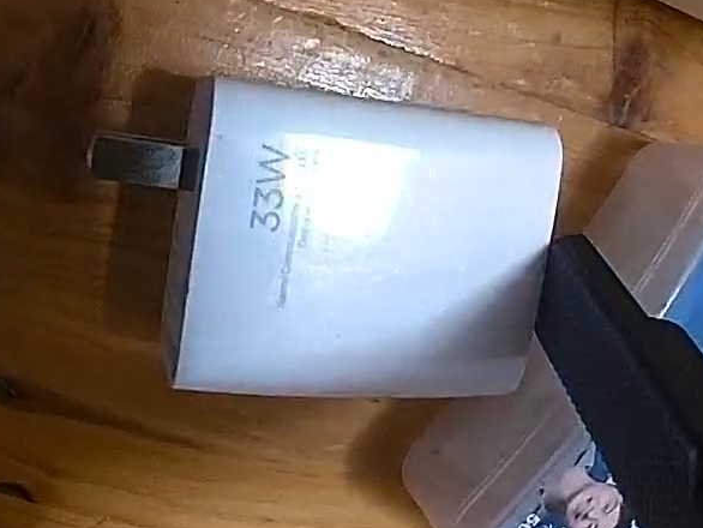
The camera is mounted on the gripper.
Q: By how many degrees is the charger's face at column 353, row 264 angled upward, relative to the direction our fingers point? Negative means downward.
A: 19
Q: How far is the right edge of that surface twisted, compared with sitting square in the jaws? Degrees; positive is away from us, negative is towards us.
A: 9
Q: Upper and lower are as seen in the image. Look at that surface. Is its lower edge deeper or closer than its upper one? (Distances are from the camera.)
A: Deeper
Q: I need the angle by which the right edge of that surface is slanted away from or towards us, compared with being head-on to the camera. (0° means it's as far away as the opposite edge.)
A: Away by 19°
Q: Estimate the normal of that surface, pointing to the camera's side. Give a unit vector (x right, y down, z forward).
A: [0.32, 0.24, -0.92]
